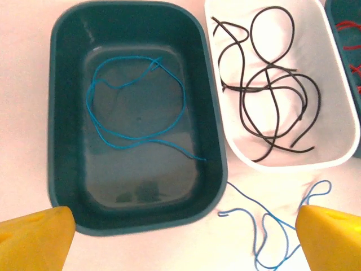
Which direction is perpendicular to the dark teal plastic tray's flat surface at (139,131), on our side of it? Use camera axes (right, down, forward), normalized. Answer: x=0.13, y=-0.25, z=-0.96
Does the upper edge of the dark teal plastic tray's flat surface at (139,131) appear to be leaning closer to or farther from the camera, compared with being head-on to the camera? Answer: farther from the camera
